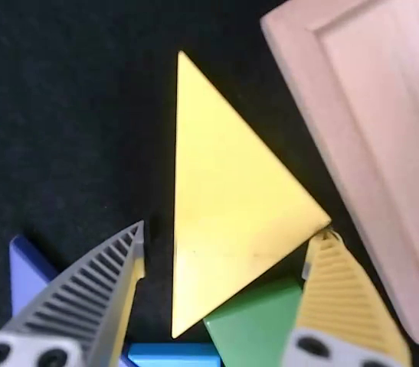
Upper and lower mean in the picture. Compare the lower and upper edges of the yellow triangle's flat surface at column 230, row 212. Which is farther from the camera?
The lower edge.
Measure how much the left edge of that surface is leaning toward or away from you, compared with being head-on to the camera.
5° toward me.
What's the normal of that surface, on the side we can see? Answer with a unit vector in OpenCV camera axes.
(0.03, 0.29, -0.96)
